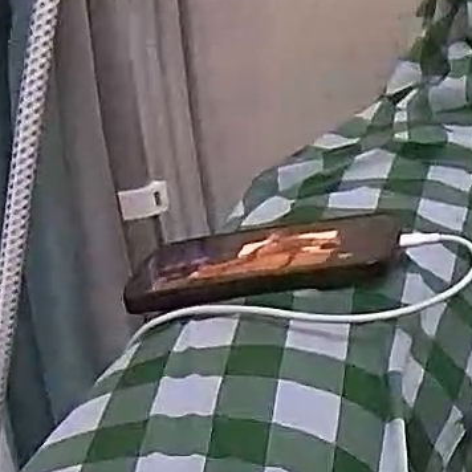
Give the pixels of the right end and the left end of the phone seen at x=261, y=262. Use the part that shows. x=403, y=242 and x=122, y=288
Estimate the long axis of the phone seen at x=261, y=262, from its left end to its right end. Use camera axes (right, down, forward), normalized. [0.97, -0.11, -0.23]
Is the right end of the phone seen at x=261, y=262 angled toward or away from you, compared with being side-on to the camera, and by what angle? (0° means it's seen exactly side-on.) 12° toward
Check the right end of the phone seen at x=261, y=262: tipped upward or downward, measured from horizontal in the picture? up
